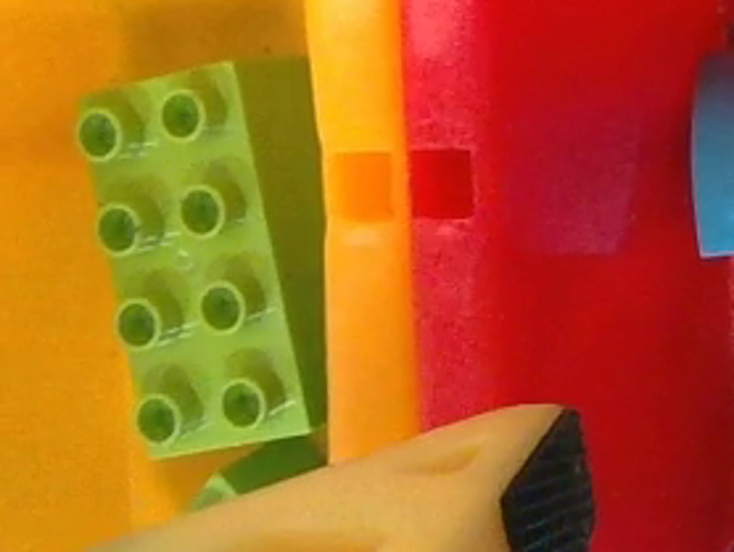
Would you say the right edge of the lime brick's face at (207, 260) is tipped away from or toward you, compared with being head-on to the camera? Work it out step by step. Normal (right, down, forward): (-0.53, 0.20, -0.83)
Result: toward
